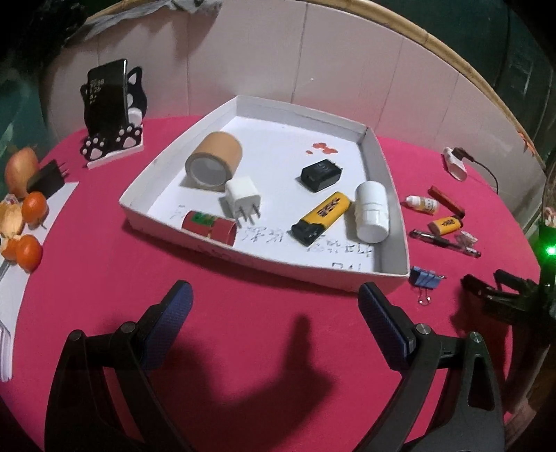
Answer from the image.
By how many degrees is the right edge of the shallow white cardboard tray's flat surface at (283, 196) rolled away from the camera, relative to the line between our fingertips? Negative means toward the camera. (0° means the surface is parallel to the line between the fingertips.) 6
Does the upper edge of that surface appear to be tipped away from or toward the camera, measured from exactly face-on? Away
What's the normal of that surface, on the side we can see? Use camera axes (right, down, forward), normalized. x=0.14, y=-0.64, z=-0.76
